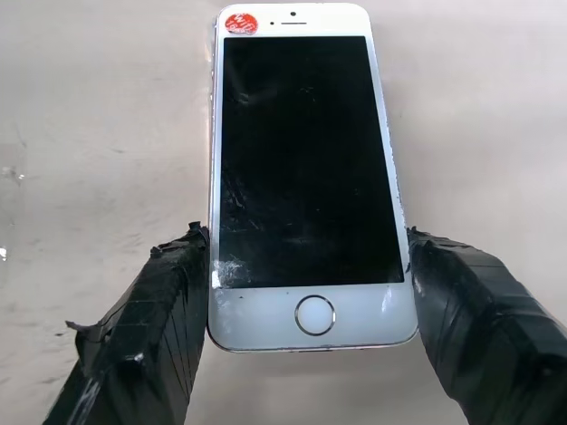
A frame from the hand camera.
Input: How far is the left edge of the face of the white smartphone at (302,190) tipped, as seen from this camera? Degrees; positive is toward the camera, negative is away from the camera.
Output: 5
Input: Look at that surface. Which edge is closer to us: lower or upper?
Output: Lower.
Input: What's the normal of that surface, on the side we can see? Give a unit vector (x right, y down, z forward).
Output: [0.03, -0.36, -0.93]
